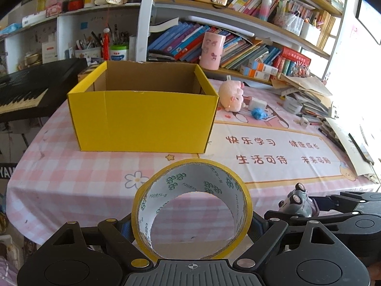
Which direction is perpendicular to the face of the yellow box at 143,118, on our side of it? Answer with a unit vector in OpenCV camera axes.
x=0.12, y=0.63, z=-0.77
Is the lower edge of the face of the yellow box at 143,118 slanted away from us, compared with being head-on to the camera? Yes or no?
Yes.
